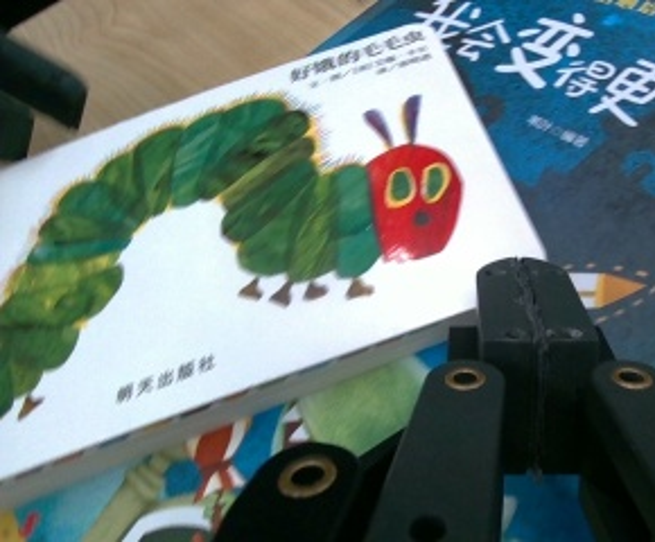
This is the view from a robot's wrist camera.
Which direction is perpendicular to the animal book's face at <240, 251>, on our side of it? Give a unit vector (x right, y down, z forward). x=-0.41, y=-0.52, z=-0.75
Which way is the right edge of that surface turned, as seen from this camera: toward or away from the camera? toward
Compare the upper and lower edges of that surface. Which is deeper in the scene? upper
